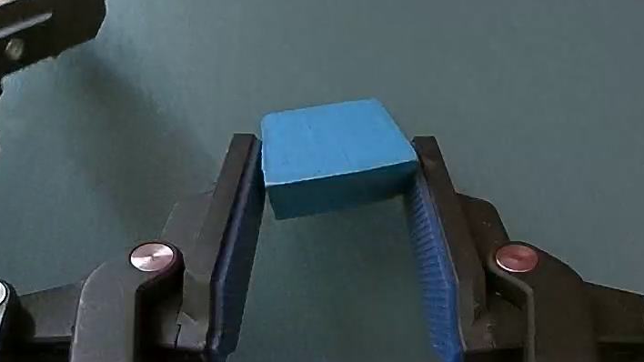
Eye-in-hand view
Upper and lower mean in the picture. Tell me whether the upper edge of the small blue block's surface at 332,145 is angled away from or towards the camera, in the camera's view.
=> away from the camera
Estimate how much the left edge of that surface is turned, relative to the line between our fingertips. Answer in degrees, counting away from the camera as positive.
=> 3
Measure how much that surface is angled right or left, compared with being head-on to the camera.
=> 5° left
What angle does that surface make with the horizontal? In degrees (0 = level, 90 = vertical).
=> 32°
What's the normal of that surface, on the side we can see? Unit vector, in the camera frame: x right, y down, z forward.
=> (-0.06, -0.81, -0.58)
